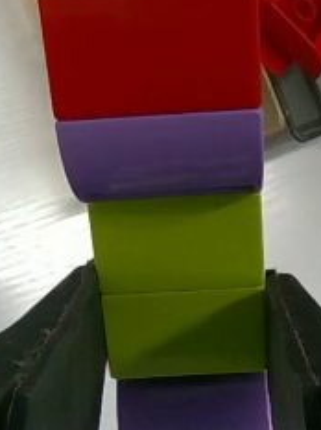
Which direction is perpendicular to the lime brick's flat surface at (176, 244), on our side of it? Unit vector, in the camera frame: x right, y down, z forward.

x=-0.07, y=0.46, z=-0.88

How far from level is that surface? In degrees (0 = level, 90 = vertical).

45 deg

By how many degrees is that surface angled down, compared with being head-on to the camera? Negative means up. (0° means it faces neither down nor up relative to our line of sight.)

30

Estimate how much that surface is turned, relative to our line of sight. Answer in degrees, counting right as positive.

-3

